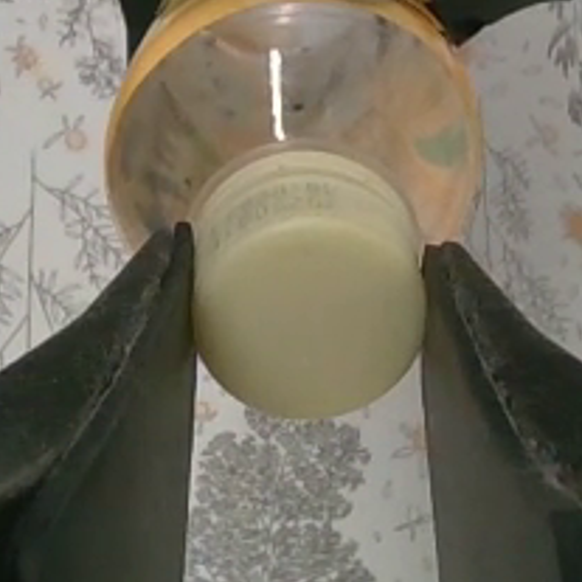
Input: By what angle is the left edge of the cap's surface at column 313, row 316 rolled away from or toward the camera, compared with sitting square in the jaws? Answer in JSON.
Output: {"direction": "toward", "degrees": 6}
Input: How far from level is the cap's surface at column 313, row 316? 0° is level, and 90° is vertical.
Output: 44 deg
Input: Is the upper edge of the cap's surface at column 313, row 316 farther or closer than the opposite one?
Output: Closer
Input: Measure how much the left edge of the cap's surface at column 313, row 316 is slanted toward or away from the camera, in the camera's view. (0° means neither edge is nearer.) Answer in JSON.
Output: {"direction": "toward", "degrees": 5}
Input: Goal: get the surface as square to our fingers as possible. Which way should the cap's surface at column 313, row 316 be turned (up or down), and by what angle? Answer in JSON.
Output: {"turn": "down", "degrees": 30}
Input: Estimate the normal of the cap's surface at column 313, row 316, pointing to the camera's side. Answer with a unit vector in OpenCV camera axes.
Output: x=0.06, y=0.47, z=-0.88
